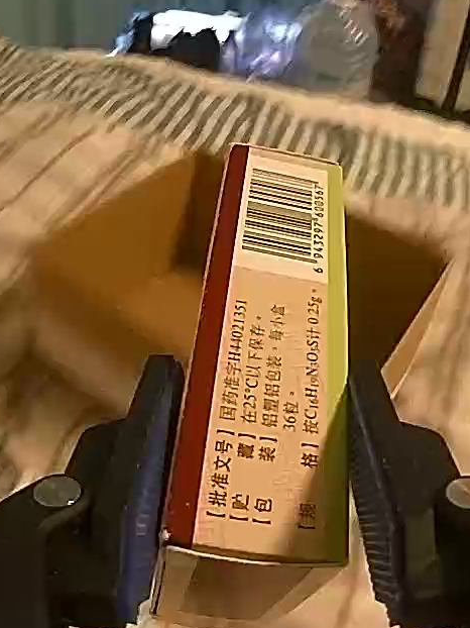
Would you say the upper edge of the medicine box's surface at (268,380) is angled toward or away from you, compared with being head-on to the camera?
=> Away from me.
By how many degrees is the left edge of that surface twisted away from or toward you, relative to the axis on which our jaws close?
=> Toward me by 6°.
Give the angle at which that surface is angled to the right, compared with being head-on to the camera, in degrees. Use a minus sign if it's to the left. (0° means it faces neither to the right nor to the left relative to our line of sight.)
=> 8
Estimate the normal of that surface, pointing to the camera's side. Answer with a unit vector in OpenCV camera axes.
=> [0.09, -0.59, -0.80]
